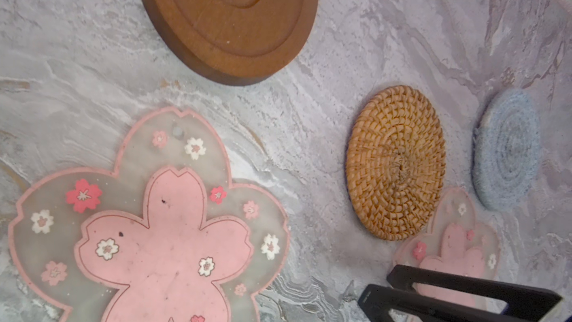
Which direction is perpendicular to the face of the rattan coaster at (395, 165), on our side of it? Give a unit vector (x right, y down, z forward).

x=0.66, y=-0.11, z=-0.74

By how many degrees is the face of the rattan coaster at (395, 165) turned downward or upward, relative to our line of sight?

7 deg up

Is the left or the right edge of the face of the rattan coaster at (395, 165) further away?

right

